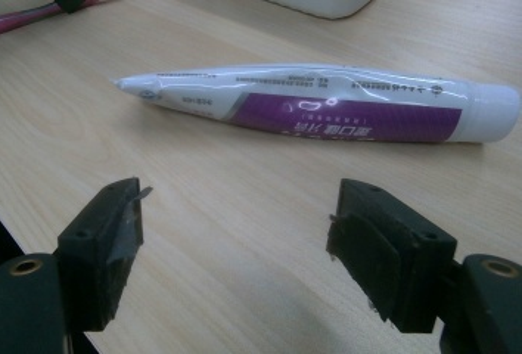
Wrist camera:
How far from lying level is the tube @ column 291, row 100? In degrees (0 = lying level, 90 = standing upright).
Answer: 3°
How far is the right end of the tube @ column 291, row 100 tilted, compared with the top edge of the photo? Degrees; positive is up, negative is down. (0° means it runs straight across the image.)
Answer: -5
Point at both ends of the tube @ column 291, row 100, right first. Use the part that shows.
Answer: column 516, row 120 and column 117, row 84
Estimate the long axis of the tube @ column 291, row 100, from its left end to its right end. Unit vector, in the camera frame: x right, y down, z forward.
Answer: x=0.99, y=0.14, z=-0.03
